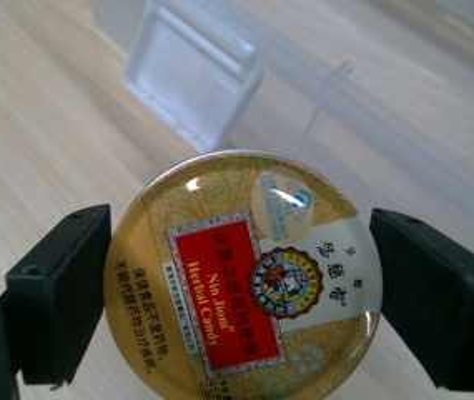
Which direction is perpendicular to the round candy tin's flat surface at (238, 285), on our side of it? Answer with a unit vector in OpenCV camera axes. (0.08, -0.03, -1.00)
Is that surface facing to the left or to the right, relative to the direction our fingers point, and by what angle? To the left by 2°
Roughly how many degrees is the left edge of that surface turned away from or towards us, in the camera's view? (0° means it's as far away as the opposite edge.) Towards us by 5°
